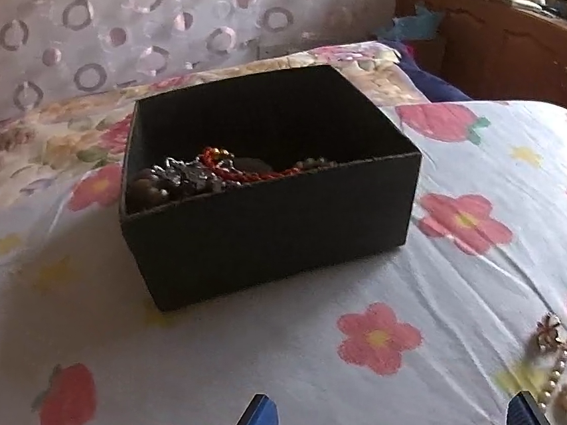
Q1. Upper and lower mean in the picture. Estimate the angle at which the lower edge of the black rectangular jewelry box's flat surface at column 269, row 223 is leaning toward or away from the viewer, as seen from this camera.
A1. away by 39 deg

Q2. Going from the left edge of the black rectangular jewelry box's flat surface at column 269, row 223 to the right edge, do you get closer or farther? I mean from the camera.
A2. farther

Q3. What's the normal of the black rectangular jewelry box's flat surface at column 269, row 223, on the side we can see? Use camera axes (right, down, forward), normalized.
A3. (0.26, 0.59, -0.76)

